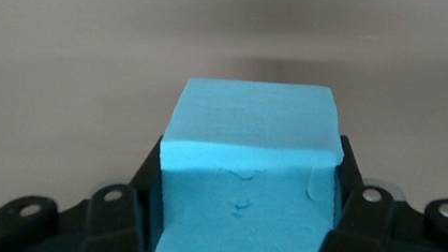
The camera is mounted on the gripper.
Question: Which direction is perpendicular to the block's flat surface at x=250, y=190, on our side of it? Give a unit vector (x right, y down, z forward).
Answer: (-0.10, 0.43, -0.90)

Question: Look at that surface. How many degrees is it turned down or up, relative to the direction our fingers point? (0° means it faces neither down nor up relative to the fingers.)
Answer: 4 degrees down

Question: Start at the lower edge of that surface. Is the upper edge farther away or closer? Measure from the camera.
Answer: closer

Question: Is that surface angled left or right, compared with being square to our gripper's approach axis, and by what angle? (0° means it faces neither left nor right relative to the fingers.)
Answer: 1 degree right

